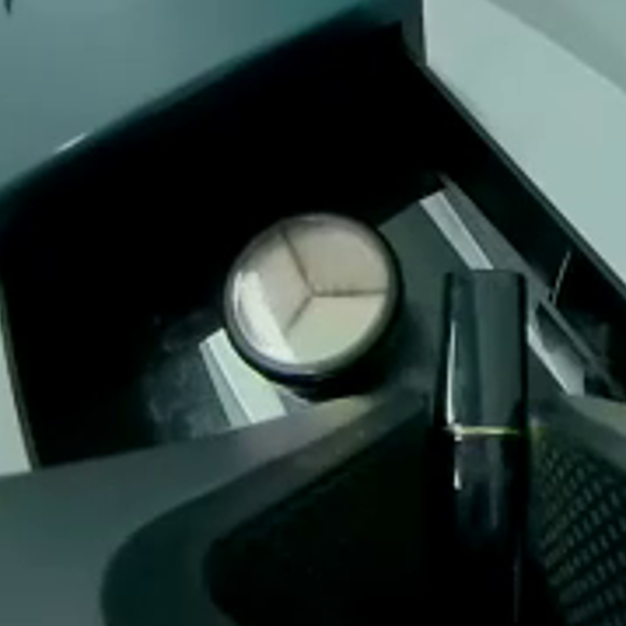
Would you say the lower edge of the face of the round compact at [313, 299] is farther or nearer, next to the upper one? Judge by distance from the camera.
Nearer.

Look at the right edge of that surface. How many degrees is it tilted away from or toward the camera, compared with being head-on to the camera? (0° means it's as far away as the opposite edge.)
16° toward.

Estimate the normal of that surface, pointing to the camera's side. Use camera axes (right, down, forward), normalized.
x=-0.26, y=-0.35, z=-0.90

